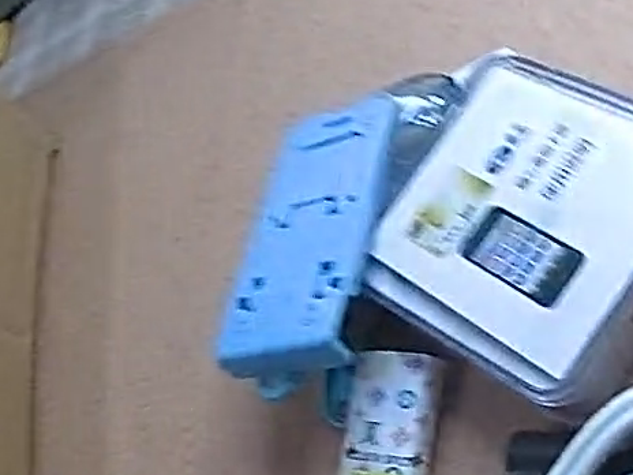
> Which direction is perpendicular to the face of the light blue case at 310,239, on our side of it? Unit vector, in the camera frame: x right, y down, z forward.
(-0.57, -0.57, -0.59)
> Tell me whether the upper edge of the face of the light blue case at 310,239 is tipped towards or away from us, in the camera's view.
Away from us.
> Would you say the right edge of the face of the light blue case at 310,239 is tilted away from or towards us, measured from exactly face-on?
Towards us.
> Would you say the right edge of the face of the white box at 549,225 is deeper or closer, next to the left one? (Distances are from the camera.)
Closer.
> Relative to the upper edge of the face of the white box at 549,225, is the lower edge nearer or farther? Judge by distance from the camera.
Nearer.
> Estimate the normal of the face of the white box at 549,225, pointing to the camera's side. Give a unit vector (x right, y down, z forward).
(-0.56, -0.40, -0.73)
